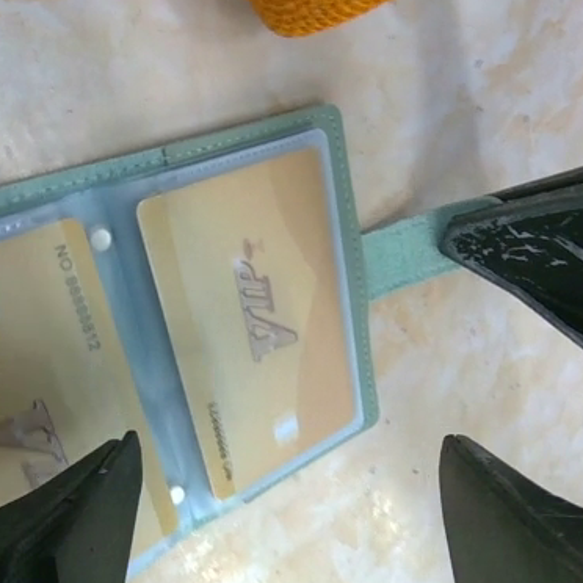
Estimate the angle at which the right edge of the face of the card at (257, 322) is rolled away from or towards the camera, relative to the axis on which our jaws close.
39° away from the camera.
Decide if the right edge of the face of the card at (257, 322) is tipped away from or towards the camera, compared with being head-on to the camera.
Away from the camera.
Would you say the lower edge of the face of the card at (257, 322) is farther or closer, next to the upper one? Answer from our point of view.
Farther.
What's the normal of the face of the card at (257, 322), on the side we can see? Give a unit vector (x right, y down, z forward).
x=0.63, y=0.13, z=-0.76
